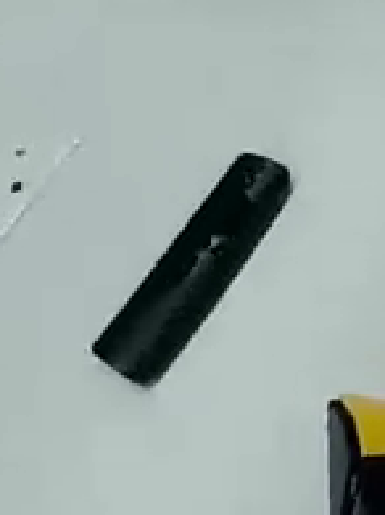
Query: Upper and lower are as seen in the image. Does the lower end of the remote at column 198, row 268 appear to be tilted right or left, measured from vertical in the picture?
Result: left
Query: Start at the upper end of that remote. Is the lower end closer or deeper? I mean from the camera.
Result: closer
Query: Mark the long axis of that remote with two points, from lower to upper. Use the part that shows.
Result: column 121, row 376 and column 272, row 157
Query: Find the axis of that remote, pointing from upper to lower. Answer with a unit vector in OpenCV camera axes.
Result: (-0.55, 0.80, -0.25)
